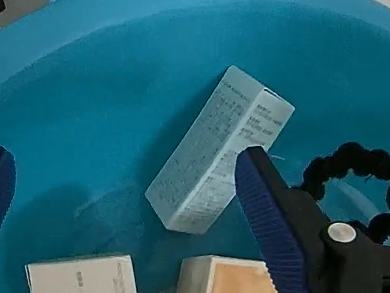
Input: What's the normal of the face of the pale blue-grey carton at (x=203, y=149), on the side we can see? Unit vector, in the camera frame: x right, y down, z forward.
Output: x=-0.66, y=-0.14, z=-0.74
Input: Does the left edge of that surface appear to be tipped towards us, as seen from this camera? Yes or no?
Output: no
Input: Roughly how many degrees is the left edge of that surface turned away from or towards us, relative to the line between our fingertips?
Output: 51 degrees away from us
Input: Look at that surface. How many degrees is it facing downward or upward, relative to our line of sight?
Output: 10 degrees upward
